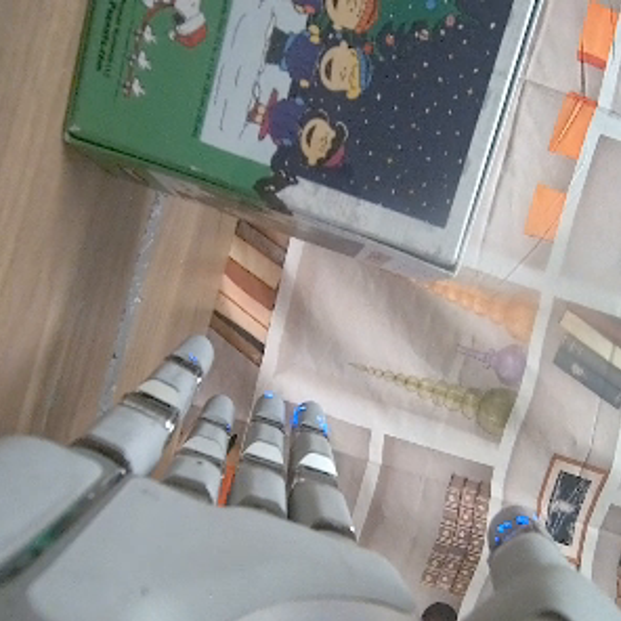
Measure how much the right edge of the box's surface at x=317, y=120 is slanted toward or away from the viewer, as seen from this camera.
away from the viewer by 2°
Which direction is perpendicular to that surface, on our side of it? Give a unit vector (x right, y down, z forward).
(0.02, -0.02, -1.00)
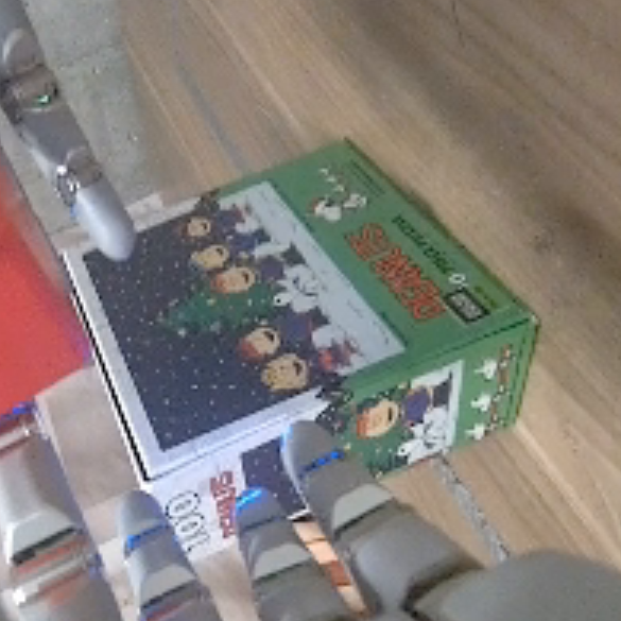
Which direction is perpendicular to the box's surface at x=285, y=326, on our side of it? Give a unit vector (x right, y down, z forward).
(-0.08, -0.78, -0.62)
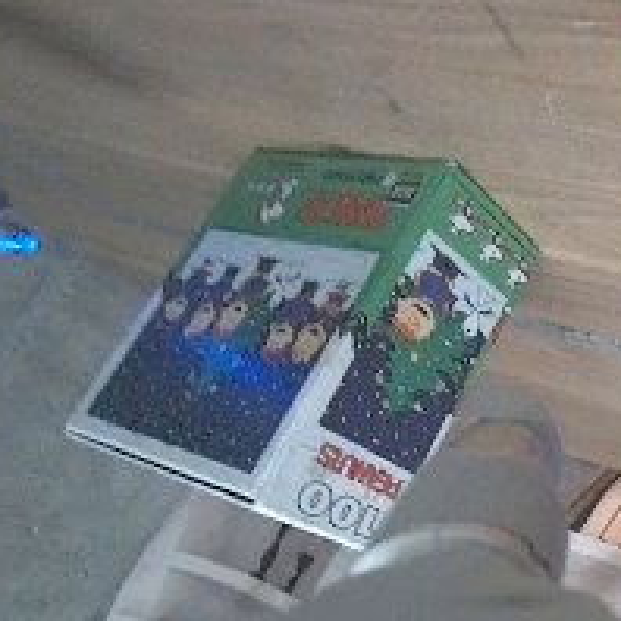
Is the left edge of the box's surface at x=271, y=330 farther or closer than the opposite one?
farther
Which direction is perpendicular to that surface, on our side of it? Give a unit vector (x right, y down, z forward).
(-0.74, -0.52, -0.41)
